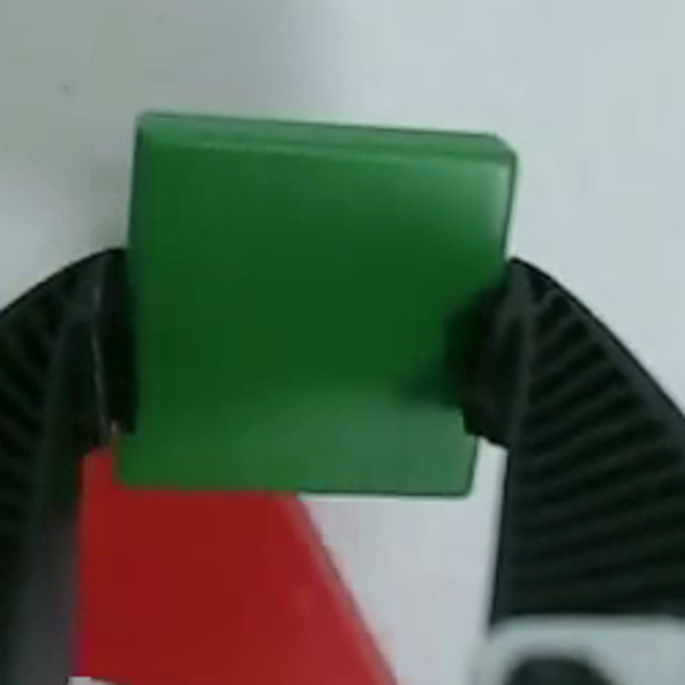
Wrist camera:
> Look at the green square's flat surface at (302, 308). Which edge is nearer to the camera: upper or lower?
Upper
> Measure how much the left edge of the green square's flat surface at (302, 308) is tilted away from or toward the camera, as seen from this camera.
1 degree toward
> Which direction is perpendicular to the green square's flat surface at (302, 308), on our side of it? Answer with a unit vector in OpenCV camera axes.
(0.04, 0.46, -0.89)
